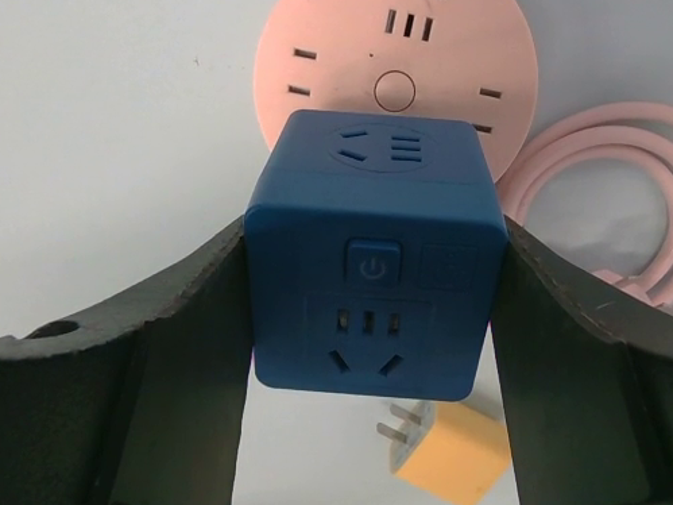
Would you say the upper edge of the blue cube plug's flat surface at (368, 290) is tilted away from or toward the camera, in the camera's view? toward
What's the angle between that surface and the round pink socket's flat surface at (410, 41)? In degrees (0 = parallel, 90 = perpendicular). 10°
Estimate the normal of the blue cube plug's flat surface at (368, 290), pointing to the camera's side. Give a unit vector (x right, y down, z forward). [-0.10, 0.50, -0.86]
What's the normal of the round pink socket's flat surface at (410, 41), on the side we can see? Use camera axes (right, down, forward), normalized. [-0.09, 0.34, -0.94]
